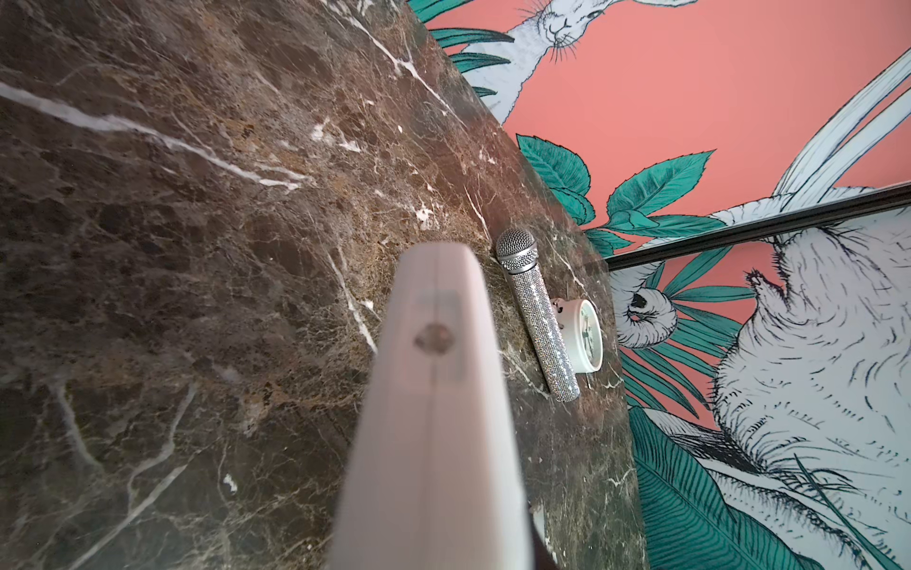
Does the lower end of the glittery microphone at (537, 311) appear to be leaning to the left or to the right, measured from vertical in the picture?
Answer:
to the right
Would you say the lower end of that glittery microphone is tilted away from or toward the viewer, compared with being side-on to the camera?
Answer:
away from the viewer
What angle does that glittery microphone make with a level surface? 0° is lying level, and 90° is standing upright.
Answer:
4 deg
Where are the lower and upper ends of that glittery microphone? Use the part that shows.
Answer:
(566, 401) and (510, 228)
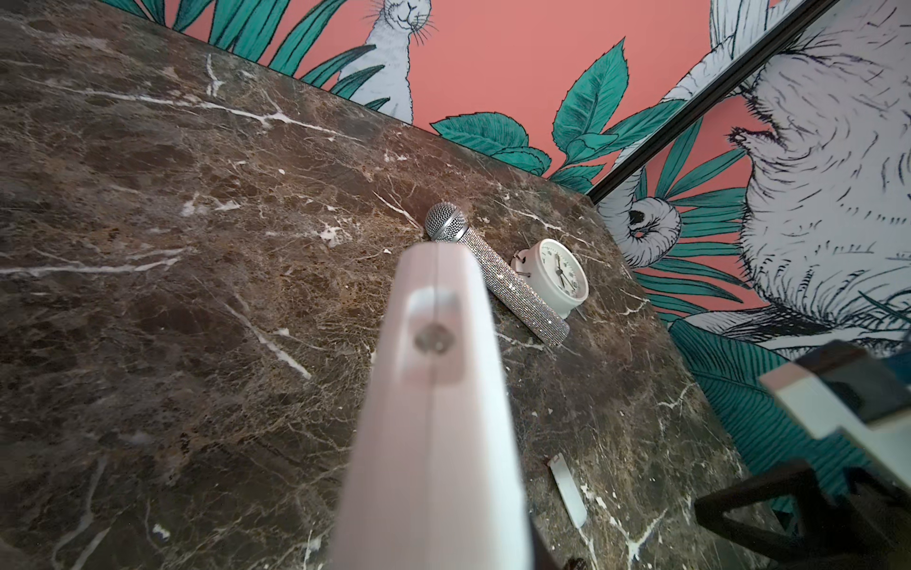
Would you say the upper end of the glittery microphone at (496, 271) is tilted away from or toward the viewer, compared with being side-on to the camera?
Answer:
toward the viewer
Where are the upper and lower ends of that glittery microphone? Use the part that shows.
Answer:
(434, 204) and (561, 342)
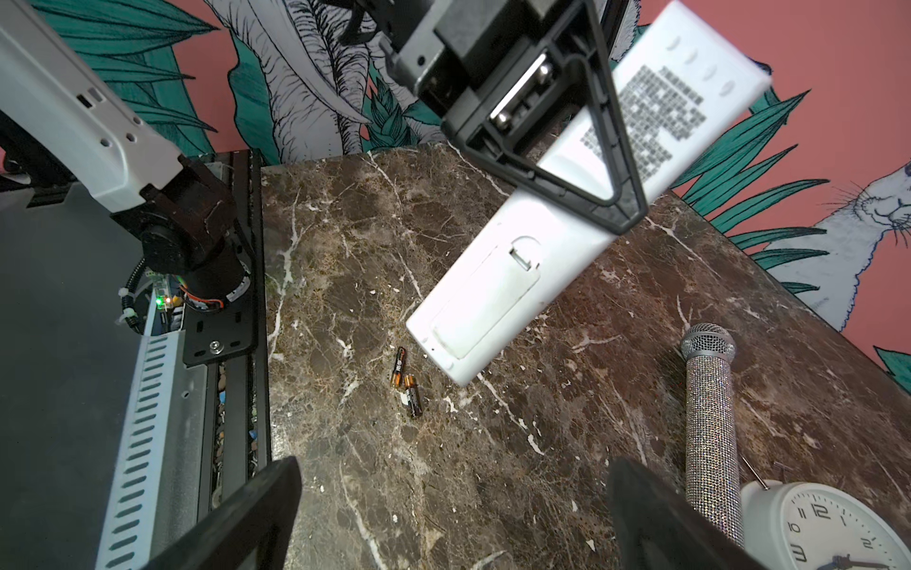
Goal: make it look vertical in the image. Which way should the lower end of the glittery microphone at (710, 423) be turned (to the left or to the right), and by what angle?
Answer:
turn it 1 deg to the left
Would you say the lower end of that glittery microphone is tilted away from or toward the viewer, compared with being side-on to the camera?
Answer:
toward the viewer
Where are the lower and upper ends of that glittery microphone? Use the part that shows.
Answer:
(712, 537) and (708, 323)
